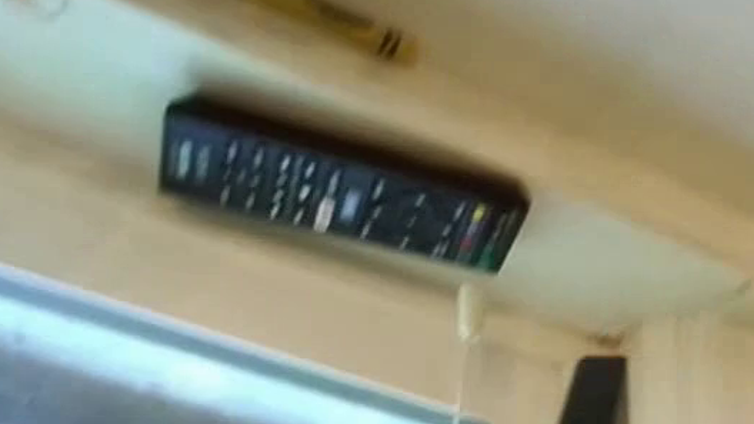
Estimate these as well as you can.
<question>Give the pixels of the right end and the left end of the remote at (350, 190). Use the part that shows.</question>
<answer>(521, 237) and (158, 137)</answer>
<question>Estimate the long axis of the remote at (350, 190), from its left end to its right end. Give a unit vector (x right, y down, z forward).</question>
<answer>(0.96, 0.26, 0.07)</answer>
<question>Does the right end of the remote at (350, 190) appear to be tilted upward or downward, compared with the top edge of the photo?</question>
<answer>down</answer>
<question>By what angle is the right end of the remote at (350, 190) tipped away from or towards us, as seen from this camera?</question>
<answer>3 deg away</answer>
